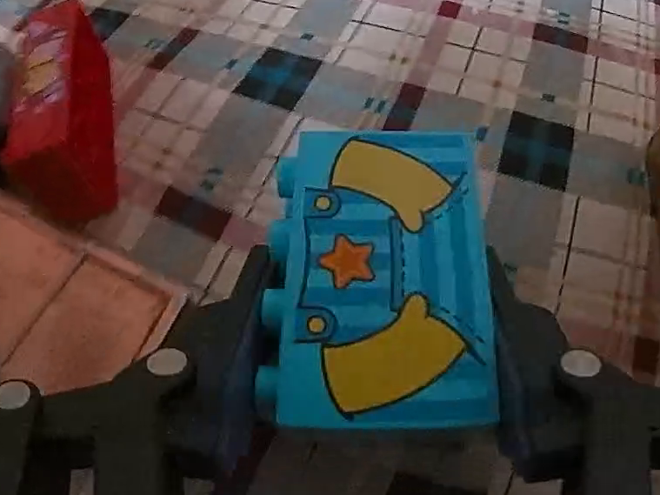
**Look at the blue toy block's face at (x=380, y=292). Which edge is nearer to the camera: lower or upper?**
lower

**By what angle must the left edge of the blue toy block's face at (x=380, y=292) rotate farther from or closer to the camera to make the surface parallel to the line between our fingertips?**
turn it farther from the camera by 1°

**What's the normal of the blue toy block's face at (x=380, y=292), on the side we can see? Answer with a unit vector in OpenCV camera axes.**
(-0.05, -0.44, -0.90)

